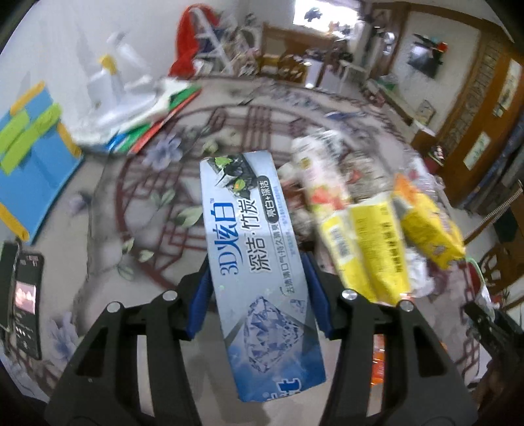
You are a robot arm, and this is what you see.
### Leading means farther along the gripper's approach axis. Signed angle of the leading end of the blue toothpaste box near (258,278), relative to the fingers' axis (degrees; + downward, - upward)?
-51

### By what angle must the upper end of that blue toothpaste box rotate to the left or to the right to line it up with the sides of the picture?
turn it right by 11 degrees

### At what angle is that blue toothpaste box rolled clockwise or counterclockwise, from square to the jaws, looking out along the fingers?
CCW by 13 degrees

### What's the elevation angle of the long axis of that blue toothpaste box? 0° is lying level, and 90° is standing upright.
12 degrees

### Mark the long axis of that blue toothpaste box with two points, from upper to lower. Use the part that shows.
(236,153) and (282,398)

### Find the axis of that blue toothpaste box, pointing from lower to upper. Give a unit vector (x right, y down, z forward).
[-0.18, -0.92, 0.35]

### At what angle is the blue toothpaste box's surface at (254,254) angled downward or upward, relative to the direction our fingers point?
up by 39 degrees

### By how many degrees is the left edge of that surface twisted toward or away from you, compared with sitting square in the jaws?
toward by 8 degrees

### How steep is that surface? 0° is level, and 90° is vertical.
14 degrees

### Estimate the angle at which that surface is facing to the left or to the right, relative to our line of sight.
right by 7 degrees

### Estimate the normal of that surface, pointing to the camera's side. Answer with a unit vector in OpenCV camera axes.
[0.16, -0.36, -0.92]

